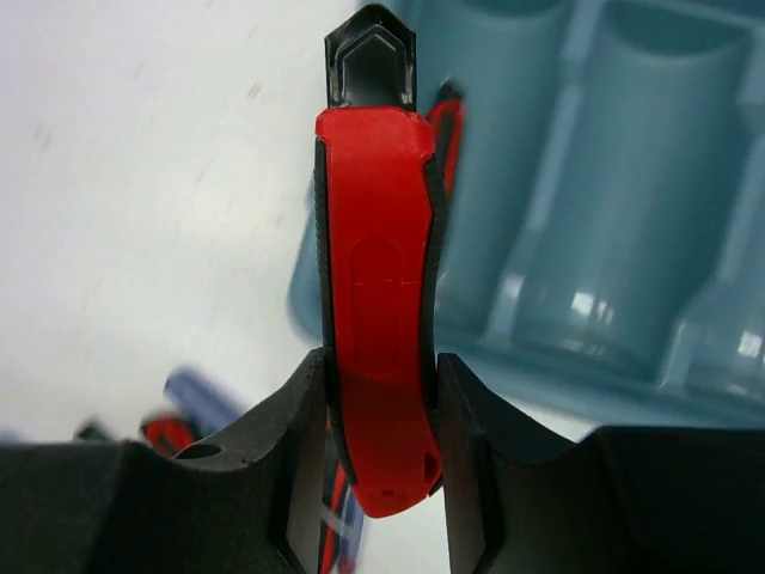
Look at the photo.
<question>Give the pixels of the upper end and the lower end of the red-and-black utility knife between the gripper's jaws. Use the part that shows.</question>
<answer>(x=375, y=5) and (x=380, y=517)</answer>
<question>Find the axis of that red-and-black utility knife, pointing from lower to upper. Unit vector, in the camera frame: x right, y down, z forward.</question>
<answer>(-0.01, -0.89, -0.45)</answer>
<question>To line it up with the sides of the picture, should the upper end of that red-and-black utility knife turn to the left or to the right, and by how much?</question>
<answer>turn it 1 degree to the right</answer>
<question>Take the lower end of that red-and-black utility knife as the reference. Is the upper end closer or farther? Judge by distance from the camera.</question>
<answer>closer</answer>
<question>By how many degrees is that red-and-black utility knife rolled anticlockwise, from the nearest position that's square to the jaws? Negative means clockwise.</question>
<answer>0</answer>
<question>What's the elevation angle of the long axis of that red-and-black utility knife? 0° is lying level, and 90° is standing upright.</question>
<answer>27 degrees</answer>
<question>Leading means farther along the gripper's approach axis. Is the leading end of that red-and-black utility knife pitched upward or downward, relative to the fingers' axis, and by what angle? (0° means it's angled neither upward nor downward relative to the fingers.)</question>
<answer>69 degrees upward</answer>
